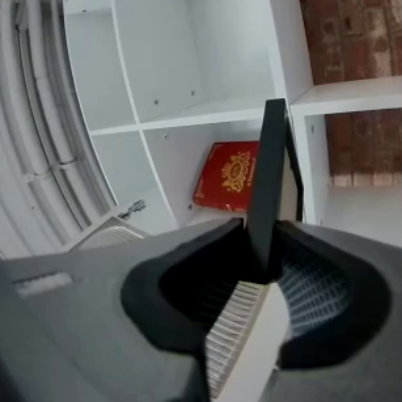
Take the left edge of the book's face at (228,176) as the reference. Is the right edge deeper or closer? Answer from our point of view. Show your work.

Normal (right, down, forward): x=-0.57, y=-0.33, z=-0.75
Result: closer

